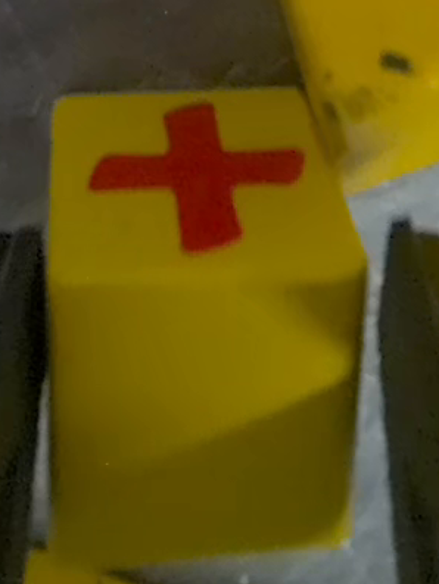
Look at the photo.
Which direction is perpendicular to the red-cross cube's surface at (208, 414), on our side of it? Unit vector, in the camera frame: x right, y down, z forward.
(0.09, 0.64, -0.76)
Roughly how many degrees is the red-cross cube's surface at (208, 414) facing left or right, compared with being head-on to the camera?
Right by 7°
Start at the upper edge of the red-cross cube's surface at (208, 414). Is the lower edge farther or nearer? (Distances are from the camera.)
Farther
